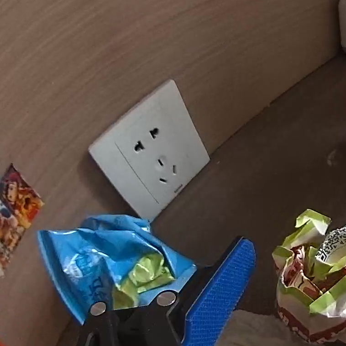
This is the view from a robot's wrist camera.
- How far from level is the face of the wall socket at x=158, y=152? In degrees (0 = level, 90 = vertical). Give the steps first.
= Normal (right, down, forward): x=0.47, y=0.30, z=-0.83
Up: x=-0.50, y=-0.68, z=-0.54
Result: 89°
